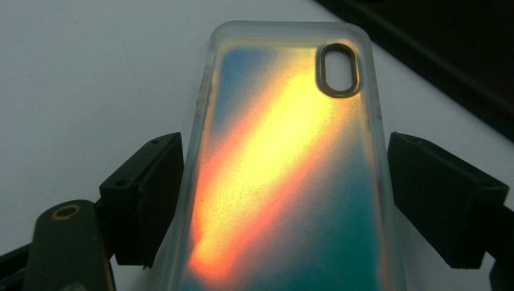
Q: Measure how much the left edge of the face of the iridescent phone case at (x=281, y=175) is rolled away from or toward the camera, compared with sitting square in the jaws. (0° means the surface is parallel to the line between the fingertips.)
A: Away by 4 degrees
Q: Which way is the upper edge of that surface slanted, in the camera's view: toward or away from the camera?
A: Away
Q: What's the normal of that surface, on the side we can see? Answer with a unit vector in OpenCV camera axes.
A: x=-0.06, y=-0.37, z=-0.93
